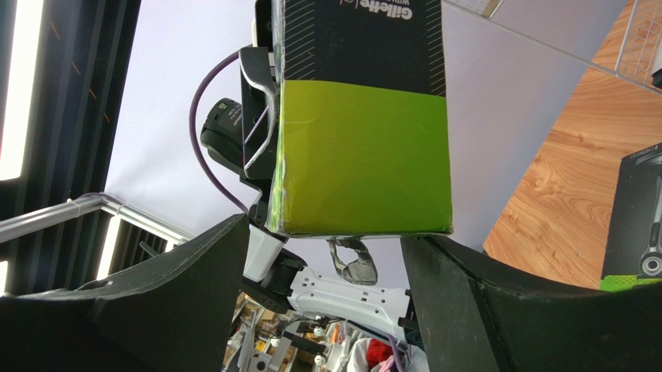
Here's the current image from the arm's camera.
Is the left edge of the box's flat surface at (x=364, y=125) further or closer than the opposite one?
Closer.
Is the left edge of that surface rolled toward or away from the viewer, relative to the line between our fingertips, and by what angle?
13° toward the viewer.
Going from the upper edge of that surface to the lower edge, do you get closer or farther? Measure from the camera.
Closer.
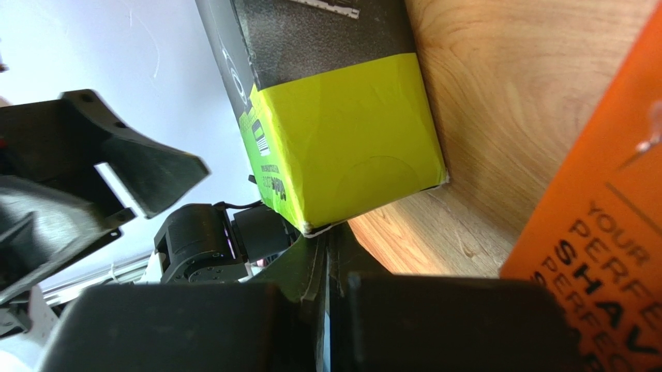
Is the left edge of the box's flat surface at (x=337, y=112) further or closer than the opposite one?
Closer.
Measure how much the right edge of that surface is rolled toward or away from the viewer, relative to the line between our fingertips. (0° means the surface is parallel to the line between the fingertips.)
10° away from the viewer.
